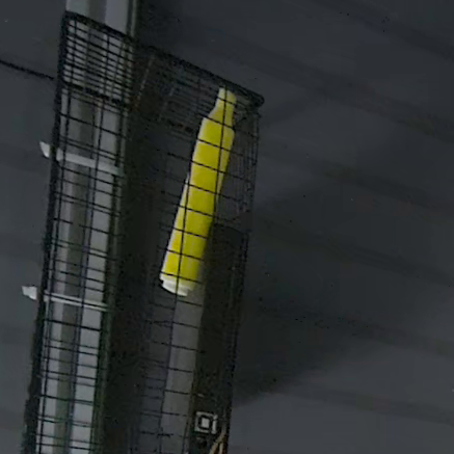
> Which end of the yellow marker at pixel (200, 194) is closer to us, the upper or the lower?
the lower end
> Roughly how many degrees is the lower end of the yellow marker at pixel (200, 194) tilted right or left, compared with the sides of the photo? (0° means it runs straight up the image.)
left by 14°
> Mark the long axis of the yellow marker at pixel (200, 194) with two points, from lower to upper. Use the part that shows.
(175, 295) and (227, 90)
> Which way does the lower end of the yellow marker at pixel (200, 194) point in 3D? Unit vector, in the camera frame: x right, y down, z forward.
[-0.31, 0.94, -0.17]
